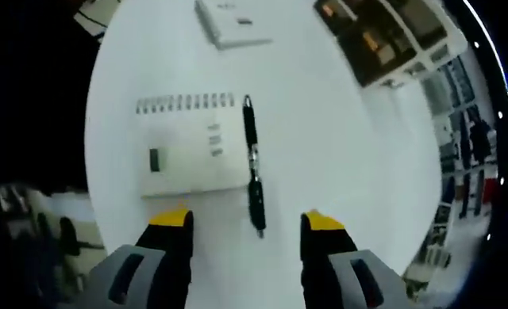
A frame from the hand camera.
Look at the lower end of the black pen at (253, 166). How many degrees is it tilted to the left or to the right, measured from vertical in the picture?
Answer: 5 degrees right
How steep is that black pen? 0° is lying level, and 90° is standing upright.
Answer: 2 degrees
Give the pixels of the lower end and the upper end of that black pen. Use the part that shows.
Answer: (259, 237) and (247, 95)
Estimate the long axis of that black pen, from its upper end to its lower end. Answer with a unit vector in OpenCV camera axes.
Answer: [0.08, 0.99, -0.07]
